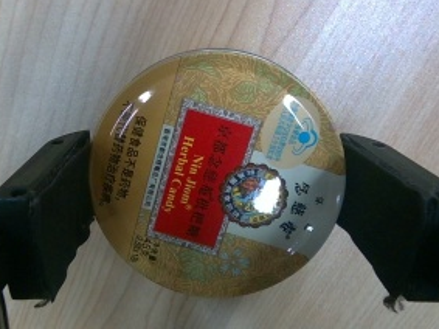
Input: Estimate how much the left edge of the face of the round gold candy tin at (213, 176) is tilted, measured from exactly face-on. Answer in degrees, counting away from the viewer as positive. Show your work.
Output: Normal (right, down, forward): [0.03, 0.26, -0.97]
Result: -1
